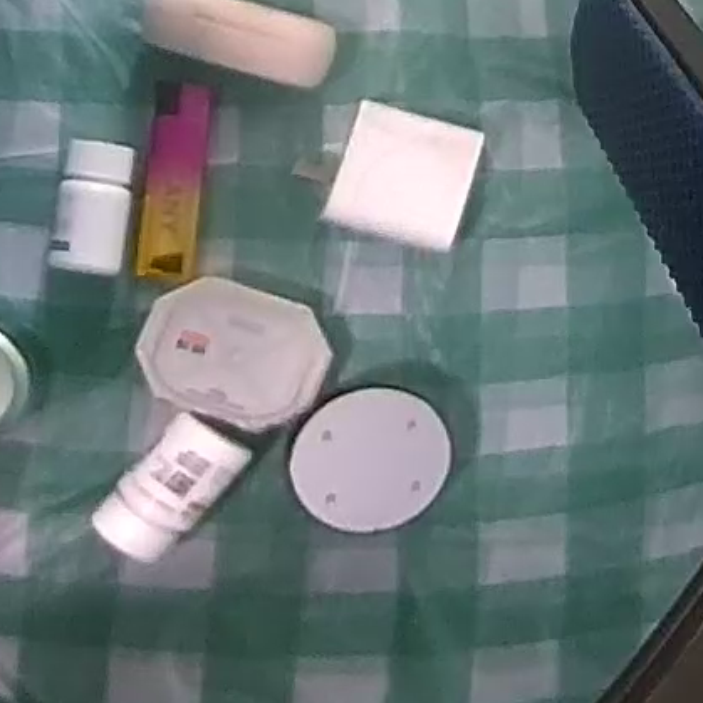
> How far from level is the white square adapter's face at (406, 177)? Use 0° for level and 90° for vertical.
0°
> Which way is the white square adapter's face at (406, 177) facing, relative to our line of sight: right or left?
Right
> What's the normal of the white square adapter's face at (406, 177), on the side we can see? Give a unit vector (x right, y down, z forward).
x=0.15, y=0.07, z=-0.99
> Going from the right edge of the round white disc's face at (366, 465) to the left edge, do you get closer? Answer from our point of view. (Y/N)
Y
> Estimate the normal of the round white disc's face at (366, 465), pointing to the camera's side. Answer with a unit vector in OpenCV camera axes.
x=0.18, y=0.05, z=-0.98
